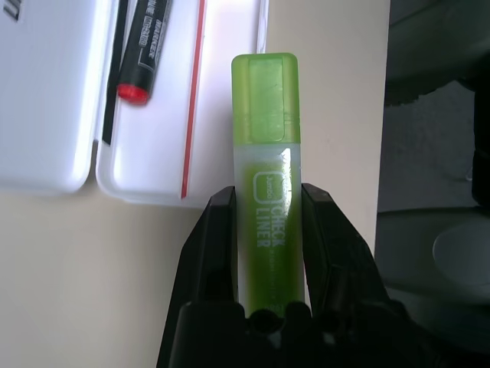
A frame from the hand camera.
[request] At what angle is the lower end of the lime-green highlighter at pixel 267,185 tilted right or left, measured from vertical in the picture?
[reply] right by 3 degrees
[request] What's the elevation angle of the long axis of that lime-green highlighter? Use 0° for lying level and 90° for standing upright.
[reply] 7 degrees
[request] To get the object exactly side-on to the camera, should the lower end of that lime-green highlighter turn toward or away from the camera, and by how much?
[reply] turn it toward the camera by 2 degrees
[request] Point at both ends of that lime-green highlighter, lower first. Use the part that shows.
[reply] 274,316 and 261,54
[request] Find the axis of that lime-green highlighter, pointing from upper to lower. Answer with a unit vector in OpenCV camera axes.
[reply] (0.05, 1.00, 0.02)
